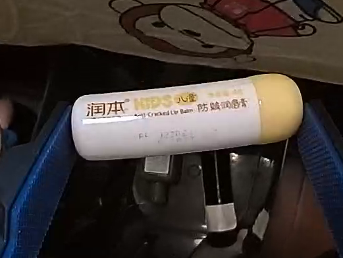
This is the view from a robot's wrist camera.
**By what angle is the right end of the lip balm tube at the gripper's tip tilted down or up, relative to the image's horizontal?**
Up by 7°

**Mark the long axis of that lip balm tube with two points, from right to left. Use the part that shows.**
(302, 103) and (72, 131)

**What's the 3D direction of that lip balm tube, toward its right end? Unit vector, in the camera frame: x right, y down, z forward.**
(0.99, -0.12, -0.03)

